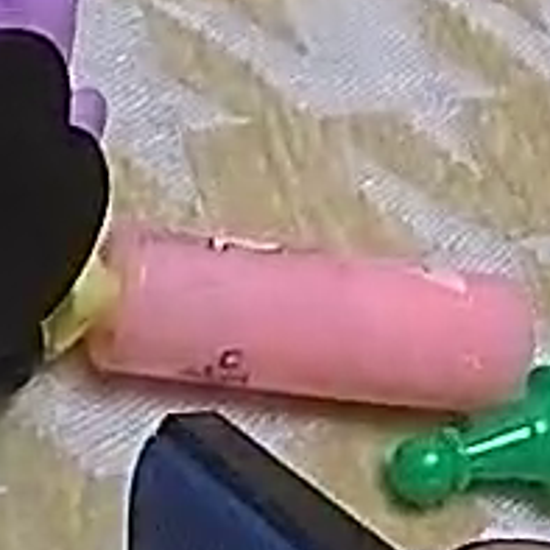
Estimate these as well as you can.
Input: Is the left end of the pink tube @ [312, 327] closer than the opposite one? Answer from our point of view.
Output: yes
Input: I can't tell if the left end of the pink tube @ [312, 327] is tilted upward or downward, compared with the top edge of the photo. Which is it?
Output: up
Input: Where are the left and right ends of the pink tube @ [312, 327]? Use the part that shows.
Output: [89, 293] and [533, 359]
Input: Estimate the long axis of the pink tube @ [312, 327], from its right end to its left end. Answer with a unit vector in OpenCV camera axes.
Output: [-0.89, -0.15, -0.43]
